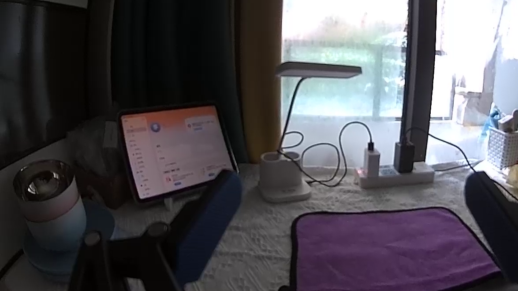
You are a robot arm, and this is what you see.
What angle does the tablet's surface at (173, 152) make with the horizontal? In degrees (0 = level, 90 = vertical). 64 deg.
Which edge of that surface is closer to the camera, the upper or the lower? Lower.
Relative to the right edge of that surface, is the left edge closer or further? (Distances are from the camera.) Closer.
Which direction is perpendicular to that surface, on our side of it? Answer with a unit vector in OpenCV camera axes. (0.57, -0.22, -0.79)
